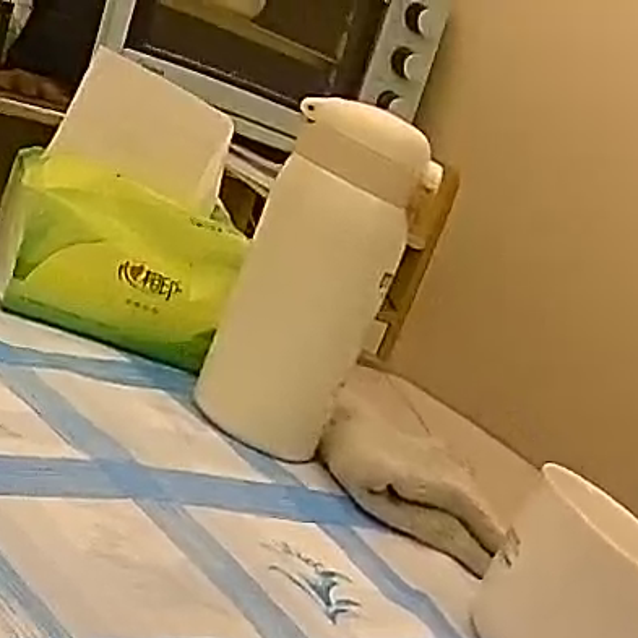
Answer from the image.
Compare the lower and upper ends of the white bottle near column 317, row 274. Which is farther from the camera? Lower.
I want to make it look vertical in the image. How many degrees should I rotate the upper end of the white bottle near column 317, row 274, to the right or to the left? Turn it left by 21 deg.
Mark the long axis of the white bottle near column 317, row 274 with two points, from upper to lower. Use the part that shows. column 376, row 105 and column 249, row 443
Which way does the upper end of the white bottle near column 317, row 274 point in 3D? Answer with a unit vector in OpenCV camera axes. x=0.41, y=-0.89, z=-0.20
